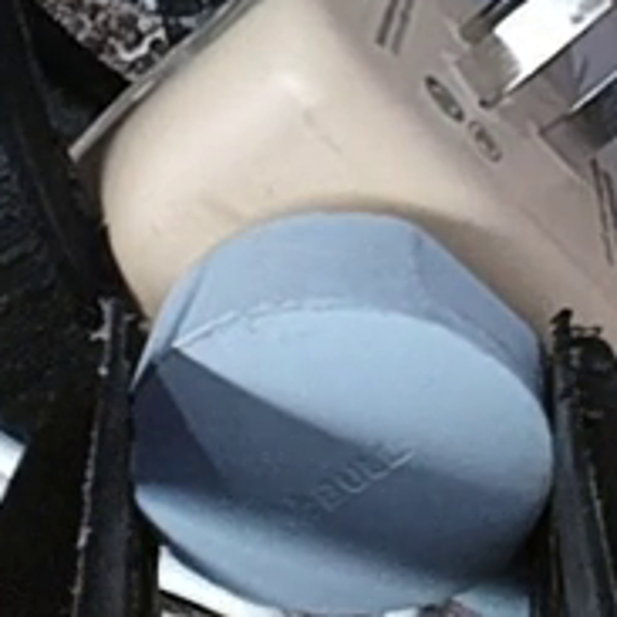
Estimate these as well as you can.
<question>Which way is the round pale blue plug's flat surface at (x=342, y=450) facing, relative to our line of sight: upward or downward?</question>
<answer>Down.</answer>
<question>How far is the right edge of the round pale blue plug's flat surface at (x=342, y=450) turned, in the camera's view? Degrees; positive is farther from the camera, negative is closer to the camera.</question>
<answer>-3</answer>
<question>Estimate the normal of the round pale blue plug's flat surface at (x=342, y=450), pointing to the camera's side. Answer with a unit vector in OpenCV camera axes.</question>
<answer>x=-0.07, y=0.49, z=-0.87</answer>
